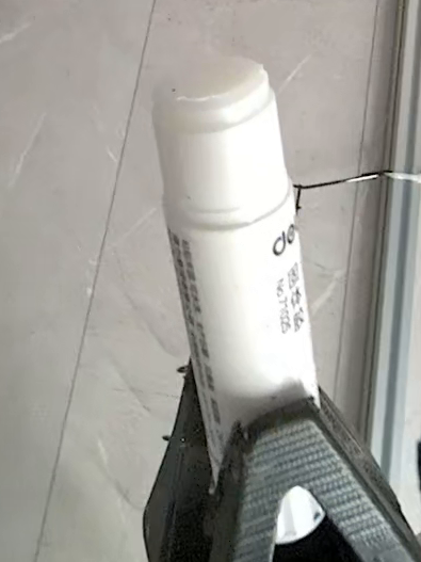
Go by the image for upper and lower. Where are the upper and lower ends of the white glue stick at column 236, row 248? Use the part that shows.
column 209, row 60 and column 267, row 465
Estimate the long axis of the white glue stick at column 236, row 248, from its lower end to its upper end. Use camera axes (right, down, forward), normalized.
x=-0.13, y=-0.82, z=-0.56
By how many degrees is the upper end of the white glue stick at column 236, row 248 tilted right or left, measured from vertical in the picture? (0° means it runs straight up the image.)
8 degrees left
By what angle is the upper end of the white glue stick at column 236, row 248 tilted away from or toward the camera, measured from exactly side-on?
35 degrees toward
